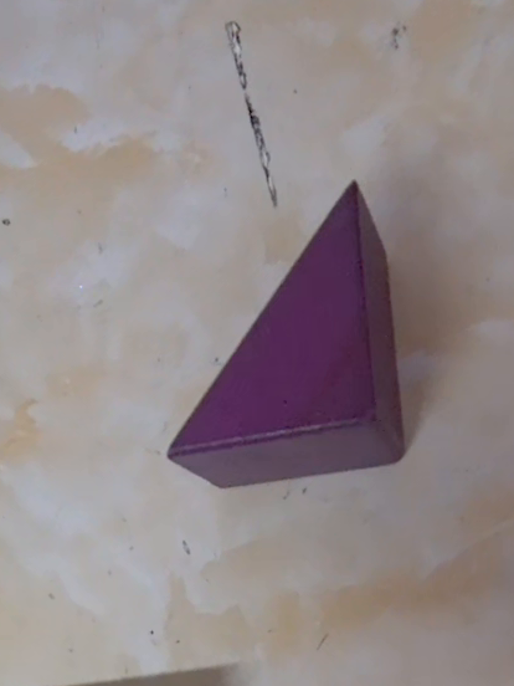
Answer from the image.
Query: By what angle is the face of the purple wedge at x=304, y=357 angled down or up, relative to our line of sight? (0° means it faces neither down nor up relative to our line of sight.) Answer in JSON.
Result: {"direction": "up", "degrees": 22}
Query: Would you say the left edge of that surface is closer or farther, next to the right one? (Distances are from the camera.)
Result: Farther.
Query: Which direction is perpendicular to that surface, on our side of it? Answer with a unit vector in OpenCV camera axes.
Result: (-0.33, -0.37, -0.87)
